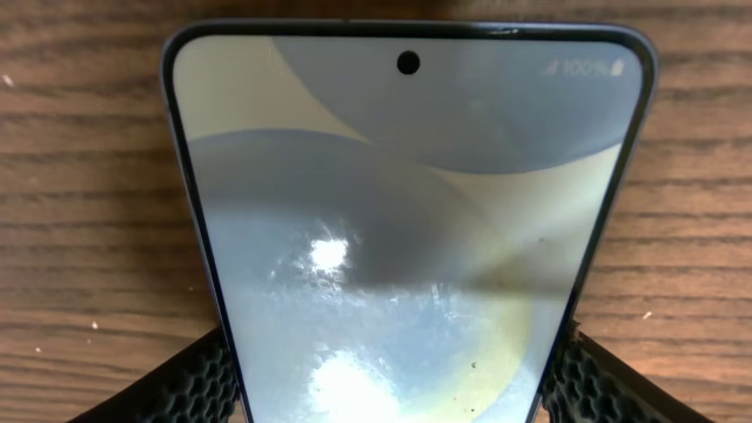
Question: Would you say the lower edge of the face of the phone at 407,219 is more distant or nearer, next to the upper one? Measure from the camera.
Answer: more distant

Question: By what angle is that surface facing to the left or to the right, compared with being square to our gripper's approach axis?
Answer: left by 1°

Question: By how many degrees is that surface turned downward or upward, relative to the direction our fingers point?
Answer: 0°

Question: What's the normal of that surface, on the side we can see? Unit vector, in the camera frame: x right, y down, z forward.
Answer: x=-0.02, y=0.44, z=-0.90

